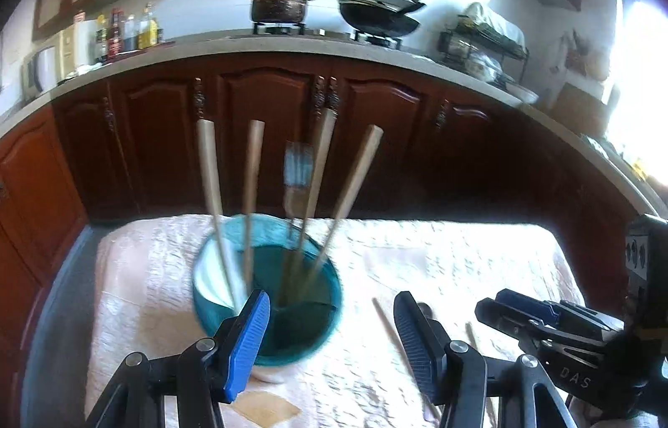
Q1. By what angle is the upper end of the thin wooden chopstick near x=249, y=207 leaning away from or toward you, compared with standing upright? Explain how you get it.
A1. Ends: upper x=257, y=120; lower x=248, y=294
Axis, lower to upper (right, down, forward): (0.11, -0.99, -0.13)
Up: (0.13, -0.76, -0.63)
Result: 31° away

